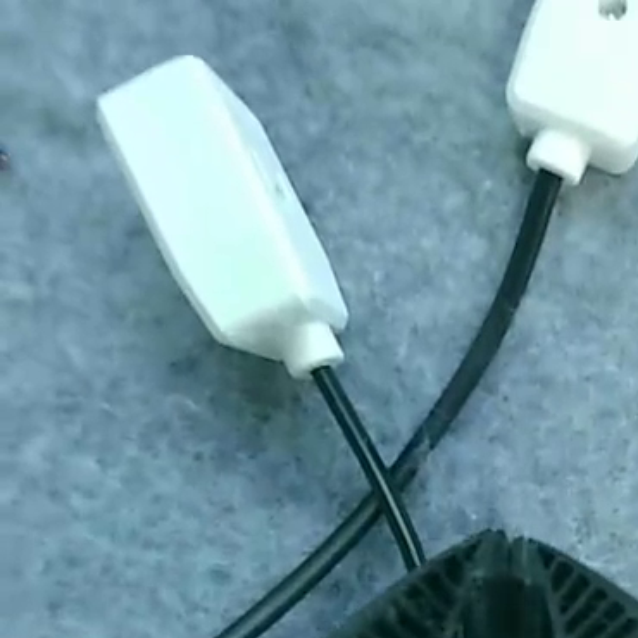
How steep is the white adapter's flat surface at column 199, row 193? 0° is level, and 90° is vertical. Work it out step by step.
Normal (right, down, forward): (-0.25, -0.19, -0.95)
Up: (-0.27, -0.28, -0.92)
Result: 6 degrees
